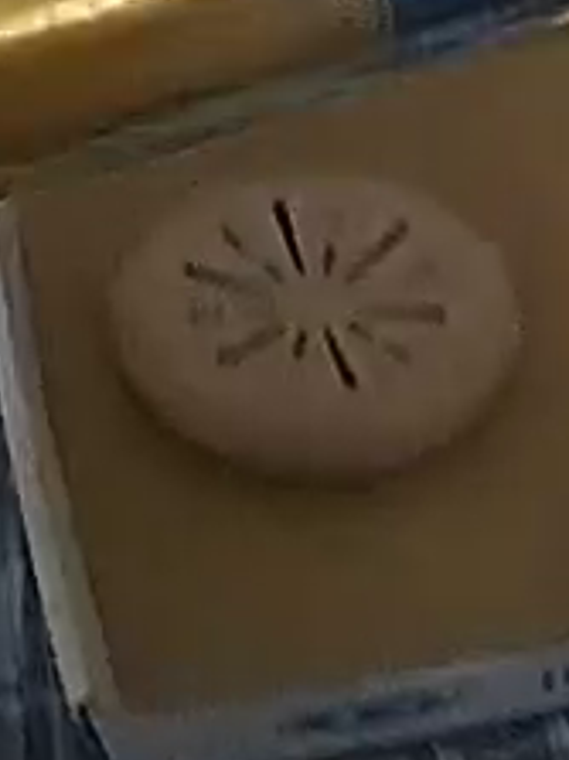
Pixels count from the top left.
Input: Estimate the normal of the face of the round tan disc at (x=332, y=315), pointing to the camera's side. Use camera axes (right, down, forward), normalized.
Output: [-0.03, -0.53, -0.85]
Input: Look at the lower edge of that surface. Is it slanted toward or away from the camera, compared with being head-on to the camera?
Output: toward the camera
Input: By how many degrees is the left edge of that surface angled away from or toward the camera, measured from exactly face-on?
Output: 1 degree away from the camera
